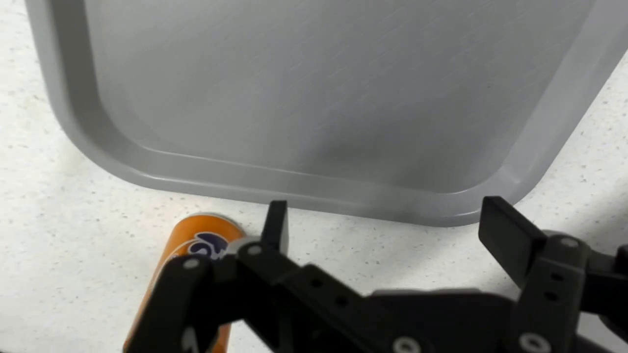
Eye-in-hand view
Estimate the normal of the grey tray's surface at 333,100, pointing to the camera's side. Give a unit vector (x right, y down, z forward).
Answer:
(0.02, 0.57, -0.82)
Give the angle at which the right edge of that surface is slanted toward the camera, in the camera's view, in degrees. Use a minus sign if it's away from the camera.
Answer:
-4
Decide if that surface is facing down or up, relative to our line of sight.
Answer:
Down
